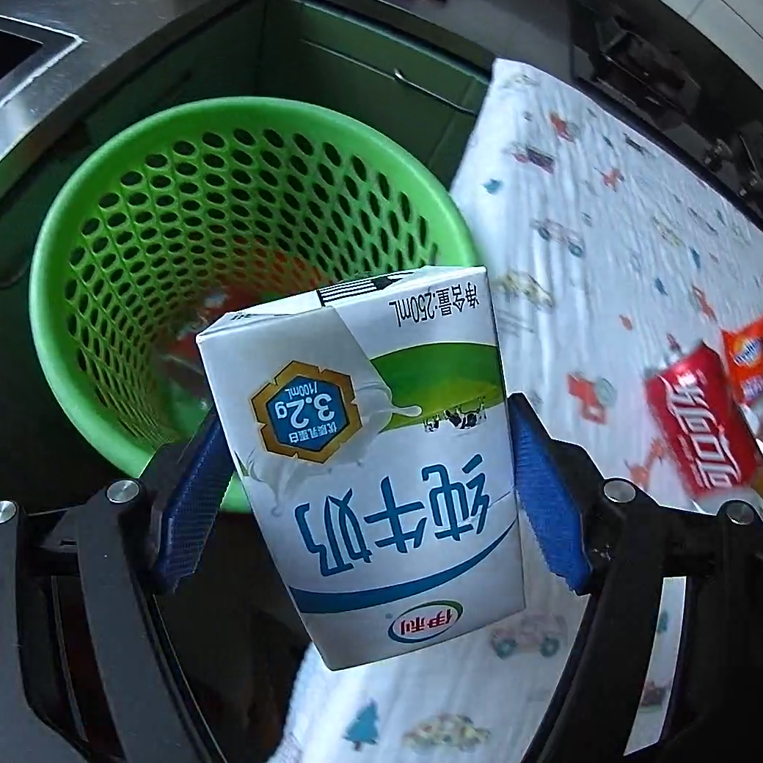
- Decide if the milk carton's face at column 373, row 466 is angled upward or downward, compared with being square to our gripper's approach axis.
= Up
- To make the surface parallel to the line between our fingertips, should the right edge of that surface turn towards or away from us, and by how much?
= Turn it 8° towards us
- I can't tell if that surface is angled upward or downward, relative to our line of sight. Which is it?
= Down
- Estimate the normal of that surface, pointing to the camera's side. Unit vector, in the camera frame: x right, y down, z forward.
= [0.17, 0.20, -0.96]
